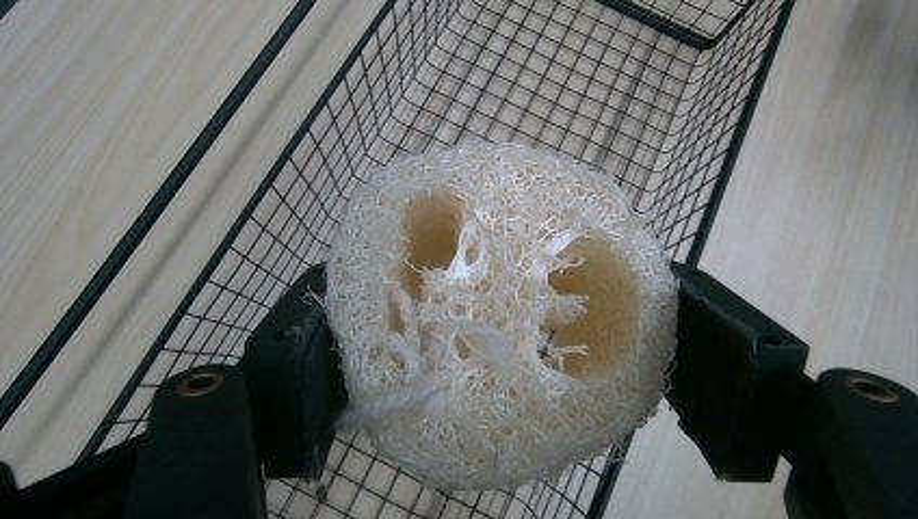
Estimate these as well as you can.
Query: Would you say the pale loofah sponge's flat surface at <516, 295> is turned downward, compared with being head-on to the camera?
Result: nope
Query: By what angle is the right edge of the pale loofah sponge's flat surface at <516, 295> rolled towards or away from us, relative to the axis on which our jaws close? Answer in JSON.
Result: {"direction": "away", "degrees": 6}
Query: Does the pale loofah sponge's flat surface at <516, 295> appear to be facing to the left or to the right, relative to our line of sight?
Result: right
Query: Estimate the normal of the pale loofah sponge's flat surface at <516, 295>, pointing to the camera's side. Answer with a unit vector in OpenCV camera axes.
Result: (0.10, -0.30, -0.95)
